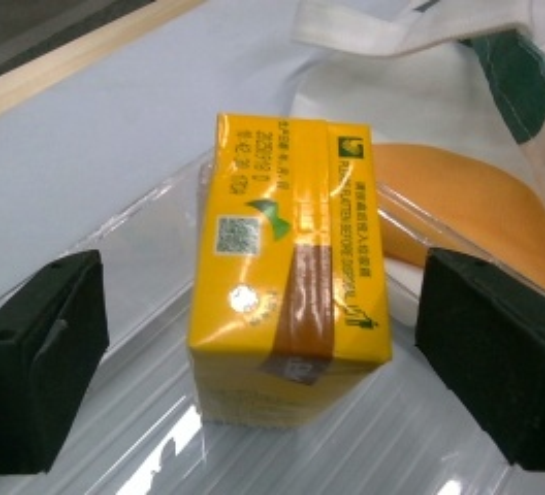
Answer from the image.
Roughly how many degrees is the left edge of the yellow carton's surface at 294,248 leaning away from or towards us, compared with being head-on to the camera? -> towards by 10°
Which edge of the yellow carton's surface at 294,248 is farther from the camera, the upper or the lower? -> upper
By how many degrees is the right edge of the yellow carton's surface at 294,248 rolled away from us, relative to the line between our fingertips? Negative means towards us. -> 1
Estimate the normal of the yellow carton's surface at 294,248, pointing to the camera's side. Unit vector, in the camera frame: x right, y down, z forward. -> [0.12, -0.43, -0.90]
